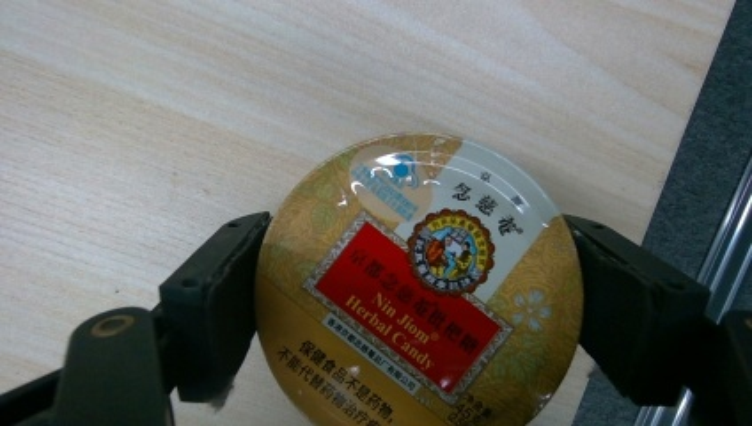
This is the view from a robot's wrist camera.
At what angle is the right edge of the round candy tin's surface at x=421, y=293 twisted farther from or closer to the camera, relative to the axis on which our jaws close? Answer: 0 degrees
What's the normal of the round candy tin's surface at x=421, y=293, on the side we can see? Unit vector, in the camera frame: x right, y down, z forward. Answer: x=0.00, y=0.00, z=-1.00
